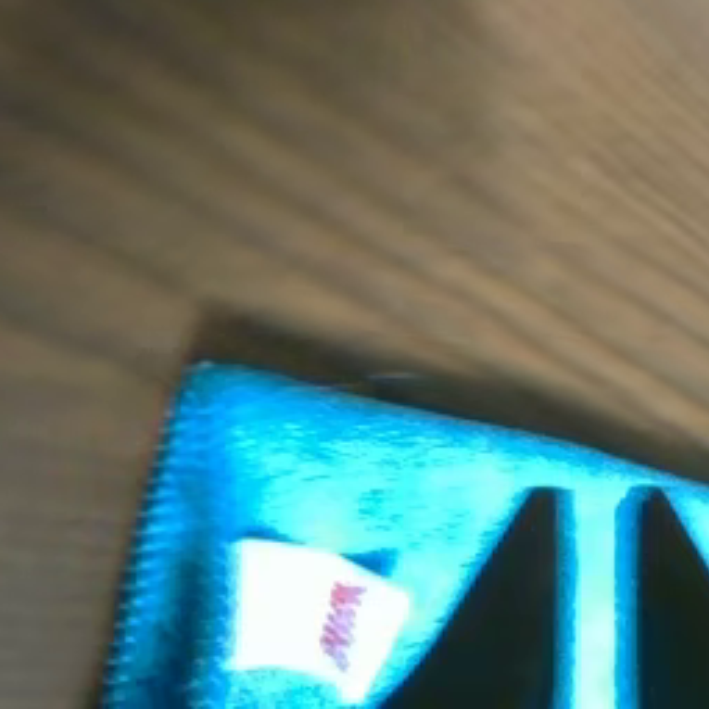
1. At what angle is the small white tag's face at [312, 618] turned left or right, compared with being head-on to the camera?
Right by 29°.
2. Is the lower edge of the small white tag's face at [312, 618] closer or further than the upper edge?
Further.
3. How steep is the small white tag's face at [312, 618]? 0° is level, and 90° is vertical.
5°.
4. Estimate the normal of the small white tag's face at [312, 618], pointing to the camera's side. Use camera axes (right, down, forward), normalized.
x=0.48, y=0.14, z=-0.86
